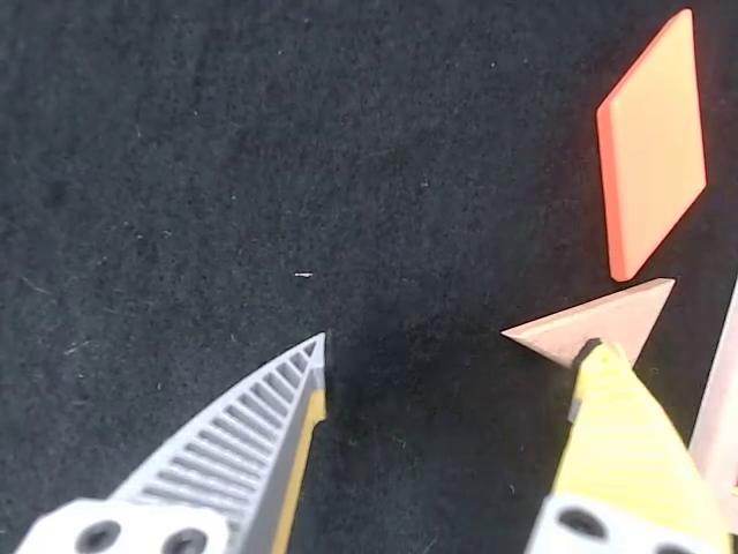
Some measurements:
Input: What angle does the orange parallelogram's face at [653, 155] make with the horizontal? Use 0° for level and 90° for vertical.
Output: 7 degrees
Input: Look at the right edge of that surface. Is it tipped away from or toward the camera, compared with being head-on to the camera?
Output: away from the camera
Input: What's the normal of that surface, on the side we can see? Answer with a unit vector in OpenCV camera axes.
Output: [0.19, 0.06, -0.98]
